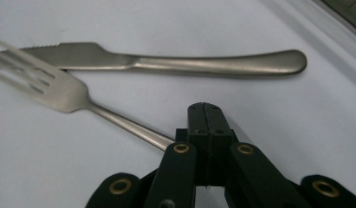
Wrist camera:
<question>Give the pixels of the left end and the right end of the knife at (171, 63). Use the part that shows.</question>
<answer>(23, 55) and (305, 70)</answer>
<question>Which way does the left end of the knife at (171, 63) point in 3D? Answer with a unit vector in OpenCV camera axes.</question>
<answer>x=-1.00, y=-0.06, z=0.07</answer>
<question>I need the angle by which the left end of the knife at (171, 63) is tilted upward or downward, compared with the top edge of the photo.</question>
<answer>3 degrees upward</answer>
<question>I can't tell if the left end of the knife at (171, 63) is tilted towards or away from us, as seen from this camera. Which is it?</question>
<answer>Away from us</answer>
